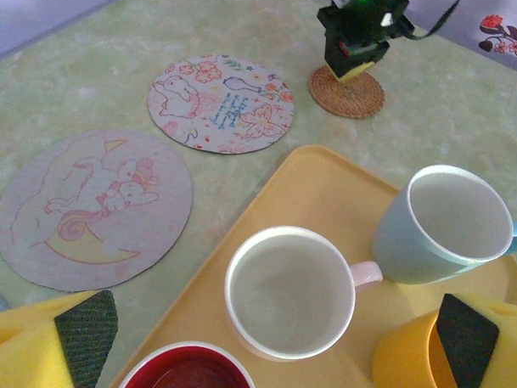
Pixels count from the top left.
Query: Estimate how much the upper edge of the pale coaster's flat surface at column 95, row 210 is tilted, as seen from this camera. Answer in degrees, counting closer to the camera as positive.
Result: -29
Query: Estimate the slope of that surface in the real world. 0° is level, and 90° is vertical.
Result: 0°.
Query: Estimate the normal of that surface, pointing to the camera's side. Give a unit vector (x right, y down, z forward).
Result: [0.09, -0.51, -0.86]
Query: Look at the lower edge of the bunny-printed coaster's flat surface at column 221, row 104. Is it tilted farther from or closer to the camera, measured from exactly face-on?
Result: Closer.
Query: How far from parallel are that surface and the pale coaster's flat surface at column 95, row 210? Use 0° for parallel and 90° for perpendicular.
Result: 0°.
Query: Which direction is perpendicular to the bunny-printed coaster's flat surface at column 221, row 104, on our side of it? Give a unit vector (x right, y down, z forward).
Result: [0.10, -0.51, -0.86]
